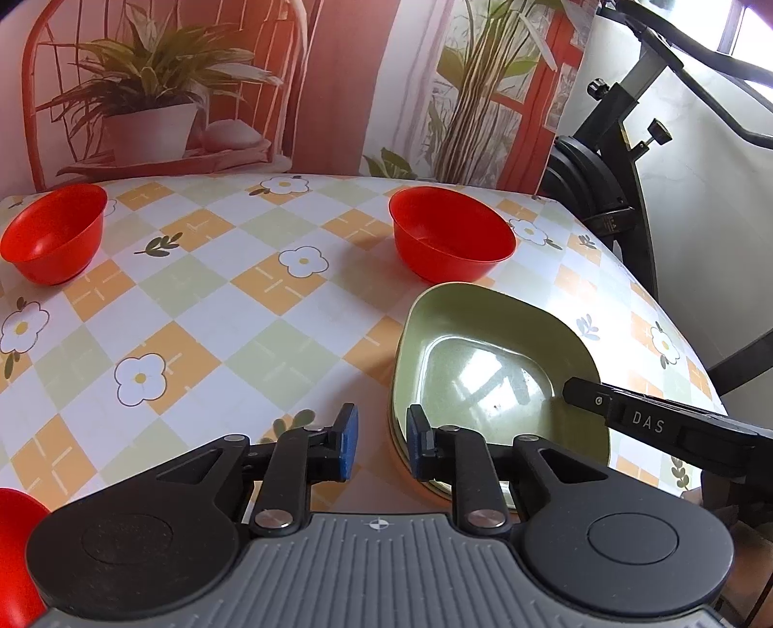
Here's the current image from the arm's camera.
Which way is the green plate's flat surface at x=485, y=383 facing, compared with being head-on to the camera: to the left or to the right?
to the right
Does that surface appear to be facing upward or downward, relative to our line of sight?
upward
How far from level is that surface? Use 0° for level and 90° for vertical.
3°
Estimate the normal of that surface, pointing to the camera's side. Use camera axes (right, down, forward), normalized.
x=0.26, y=-0.63, z=-0.73
